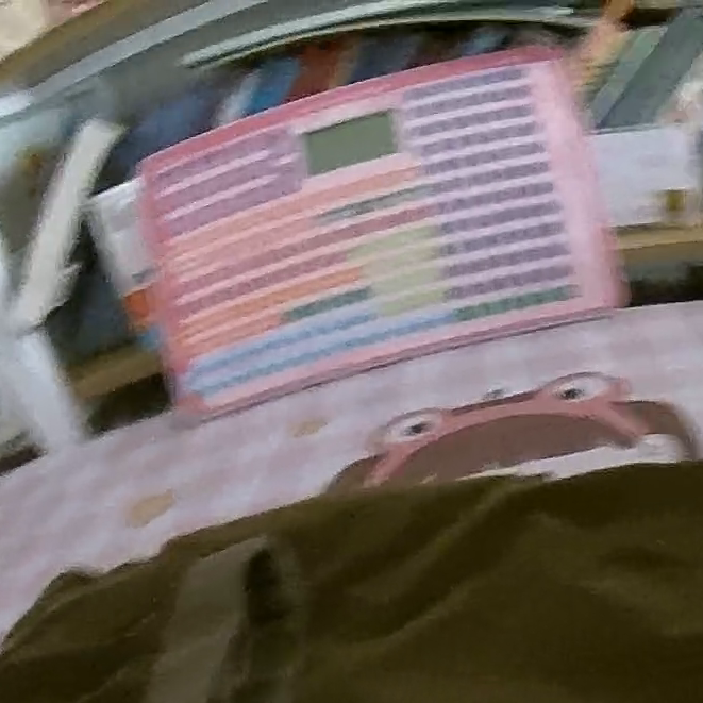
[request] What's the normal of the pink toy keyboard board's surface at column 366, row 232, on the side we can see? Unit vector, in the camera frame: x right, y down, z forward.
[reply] [-0.19, -0.08, -0.98]
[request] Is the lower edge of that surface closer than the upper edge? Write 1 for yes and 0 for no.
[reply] 1
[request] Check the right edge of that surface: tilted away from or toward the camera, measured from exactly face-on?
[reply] toward the camera
